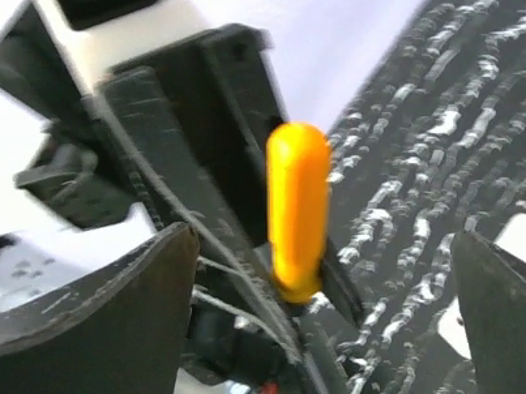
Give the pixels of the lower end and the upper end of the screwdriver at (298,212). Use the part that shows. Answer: (298,303) and (297,123)
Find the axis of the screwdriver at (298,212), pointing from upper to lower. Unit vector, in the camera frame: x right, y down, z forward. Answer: x=0.05, y=0.71, z=0.70
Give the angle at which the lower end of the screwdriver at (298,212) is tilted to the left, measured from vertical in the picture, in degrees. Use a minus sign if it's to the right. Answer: 0
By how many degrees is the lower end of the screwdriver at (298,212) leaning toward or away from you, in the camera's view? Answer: 48 degrees away from me
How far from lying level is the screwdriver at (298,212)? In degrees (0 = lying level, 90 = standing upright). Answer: 40 degrees
